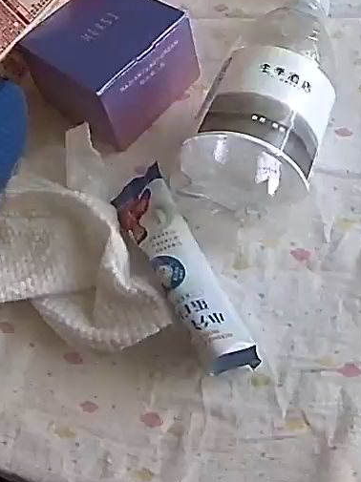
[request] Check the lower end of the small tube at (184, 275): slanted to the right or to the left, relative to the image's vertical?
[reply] To the right.
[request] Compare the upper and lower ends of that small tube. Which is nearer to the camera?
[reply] The lower end.
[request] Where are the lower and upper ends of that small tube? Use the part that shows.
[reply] (241, 374) and (132, 173)
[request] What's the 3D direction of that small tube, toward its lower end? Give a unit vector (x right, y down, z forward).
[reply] x=0.36, y=0.72, z=-0.59
